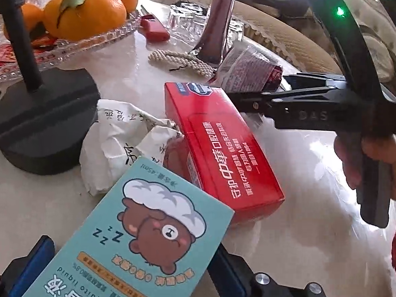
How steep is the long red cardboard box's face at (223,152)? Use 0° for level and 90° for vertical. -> 3 degrees
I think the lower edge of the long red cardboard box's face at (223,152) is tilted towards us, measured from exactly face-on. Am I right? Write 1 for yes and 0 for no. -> 1
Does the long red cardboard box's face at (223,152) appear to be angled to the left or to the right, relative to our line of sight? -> Right
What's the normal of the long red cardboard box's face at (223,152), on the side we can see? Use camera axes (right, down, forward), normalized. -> x=0.23, y=-0.65, z=-0.72
